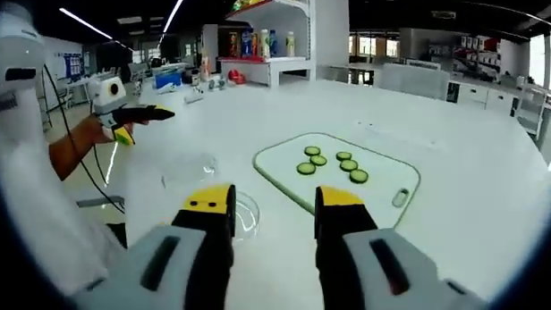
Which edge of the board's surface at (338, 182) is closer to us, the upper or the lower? The lower edge.
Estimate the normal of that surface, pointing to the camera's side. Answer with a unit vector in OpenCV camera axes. [-0.02, -0.85, -0.53]
